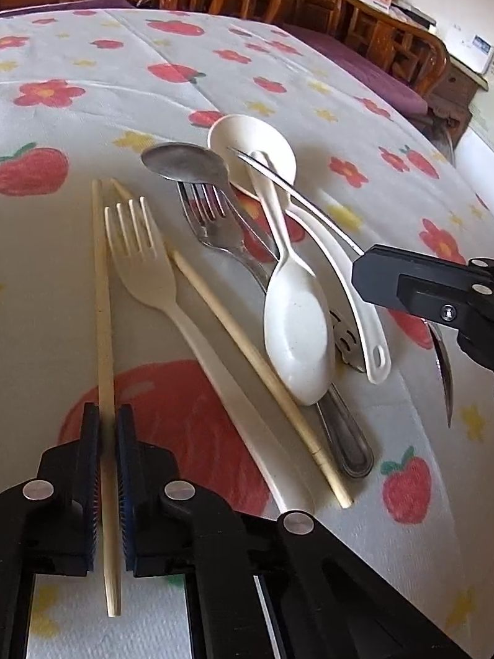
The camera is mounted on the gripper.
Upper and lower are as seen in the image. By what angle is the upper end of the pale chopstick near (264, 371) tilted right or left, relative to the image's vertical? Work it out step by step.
Ends: upper (165, 241); lower (351, 505)
Result: 35 degrees left.
